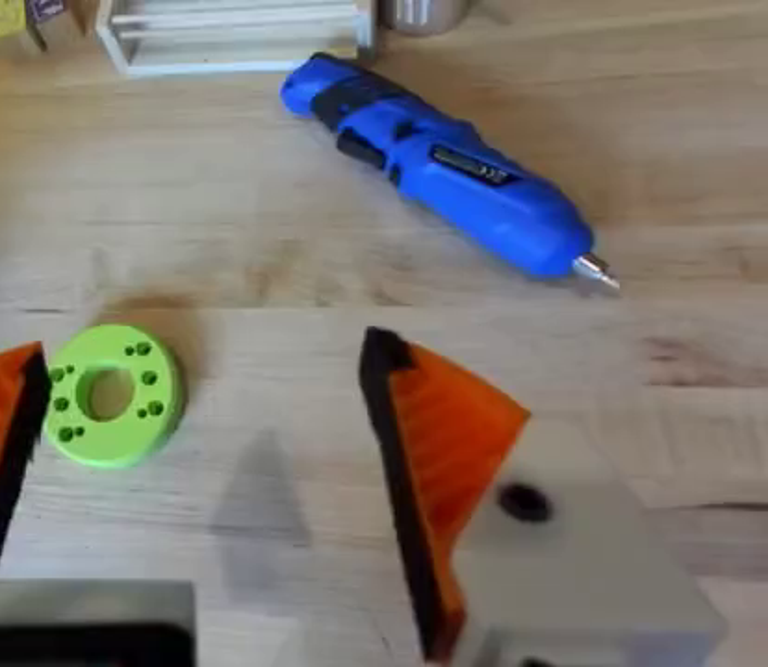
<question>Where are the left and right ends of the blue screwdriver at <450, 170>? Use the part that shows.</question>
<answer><298, 62> and <616, 288></answer>
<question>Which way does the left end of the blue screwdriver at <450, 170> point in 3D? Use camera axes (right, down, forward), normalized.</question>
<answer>[-0.72, -0.66, 0.23]</answer>
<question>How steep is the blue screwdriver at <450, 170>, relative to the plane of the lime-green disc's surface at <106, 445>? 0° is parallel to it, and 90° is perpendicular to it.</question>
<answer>0°</answer>
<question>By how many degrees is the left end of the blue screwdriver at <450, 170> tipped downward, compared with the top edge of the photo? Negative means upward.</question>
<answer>-35</answer>
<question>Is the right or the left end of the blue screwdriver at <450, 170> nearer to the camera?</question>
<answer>the right end</answer>
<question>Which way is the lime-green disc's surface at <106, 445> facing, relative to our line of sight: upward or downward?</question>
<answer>upward</answer>
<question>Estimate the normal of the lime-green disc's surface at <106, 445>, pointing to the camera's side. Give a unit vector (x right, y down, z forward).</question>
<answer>[0.02, -0.35, -0.94]</answer>
